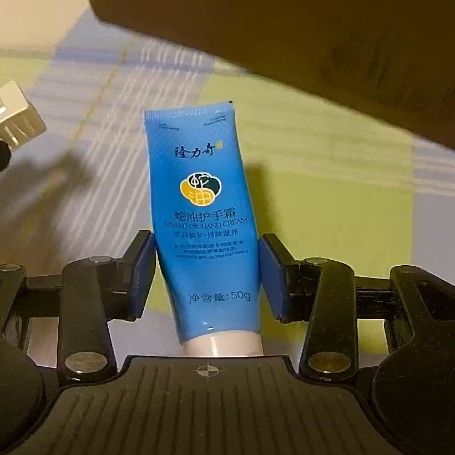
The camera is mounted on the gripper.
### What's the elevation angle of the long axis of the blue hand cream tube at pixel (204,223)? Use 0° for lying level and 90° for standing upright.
4°

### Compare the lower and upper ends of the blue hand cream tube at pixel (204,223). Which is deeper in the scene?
The upper end

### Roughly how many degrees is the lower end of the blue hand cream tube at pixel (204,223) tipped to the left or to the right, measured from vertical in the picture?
9° to the right

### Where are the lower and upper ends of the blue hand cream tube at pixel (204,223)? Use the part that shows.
(223,341) and (185,104)

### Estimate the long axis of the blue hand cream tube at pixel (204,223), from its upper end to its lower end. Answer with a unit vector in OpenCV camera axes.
[0.17, 0.86, -0.48]

